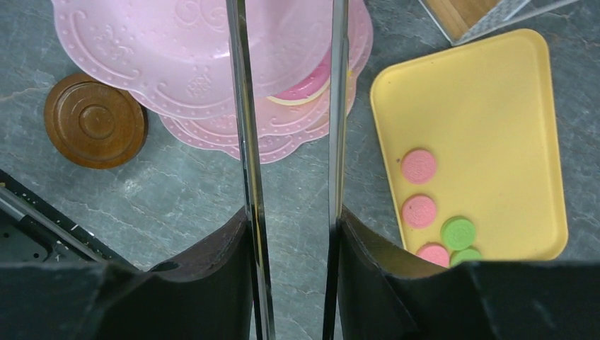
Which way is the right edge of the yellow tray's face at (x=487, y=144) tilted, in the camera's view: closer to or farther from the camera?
farther
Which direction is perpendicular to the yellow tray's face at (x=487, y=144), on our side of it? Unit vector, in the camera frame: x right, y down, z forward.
x=0.08, y=0.18, z=-0.98
